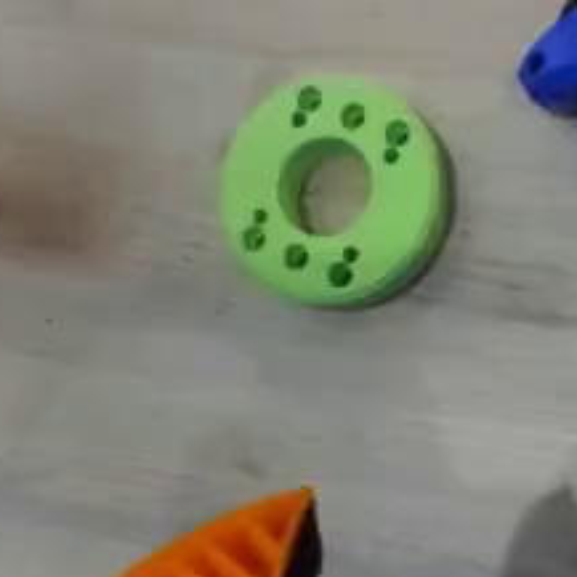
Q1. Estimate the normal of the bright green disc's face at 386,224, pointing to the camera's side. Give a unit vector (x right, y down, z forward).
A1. x=-0.40, y=-0.19, z=-0.89

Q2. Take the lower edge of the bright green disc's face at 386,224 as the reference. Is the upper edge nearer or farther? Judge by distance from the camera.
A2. farther

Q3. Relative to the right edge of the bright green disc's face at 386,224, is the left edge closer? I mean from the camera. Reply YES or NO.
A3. NO

